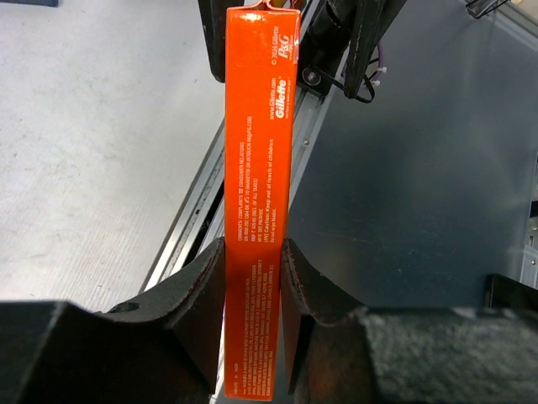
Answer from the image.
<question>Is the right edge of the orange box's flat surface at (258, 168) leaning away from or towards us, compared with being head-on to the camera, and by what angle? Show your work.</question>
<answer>Normal (right, down, forward): [-0.03, 0.31, -0.95]
Result: 3° towards us</answer>
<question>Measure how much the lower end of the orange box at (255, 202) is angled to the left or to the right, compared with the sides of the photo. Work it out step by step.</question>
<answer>Ends: lower (247, 399); upper (264, 2)
Result: 2° to the left</answer>
